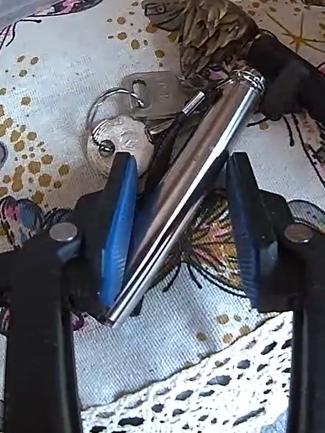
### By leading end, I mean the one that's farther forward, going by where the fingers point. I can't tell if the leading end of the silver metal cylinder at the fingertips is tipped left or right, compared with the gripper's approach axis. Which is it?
Right.

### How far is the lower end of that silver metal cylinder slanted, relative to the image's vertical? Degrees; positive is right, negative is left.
-29

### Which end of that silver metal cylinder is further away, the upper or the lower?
Upper.

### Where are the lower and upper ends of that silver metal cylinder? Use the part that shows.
(108, 323) and (249, 67)

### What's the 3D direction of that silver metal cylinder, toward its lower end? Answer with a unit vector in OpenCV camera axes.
[-0.47, 0.86, -0.18]

